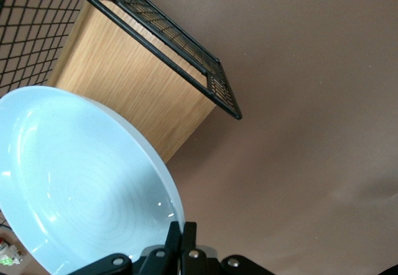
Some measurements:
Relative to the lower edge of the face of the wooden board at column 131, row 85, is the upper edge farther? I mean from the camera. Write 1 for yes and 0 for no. 0
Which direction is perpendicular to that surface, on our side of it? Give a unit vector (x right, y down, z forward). x=-0.02, y=0.44, z=-0.90
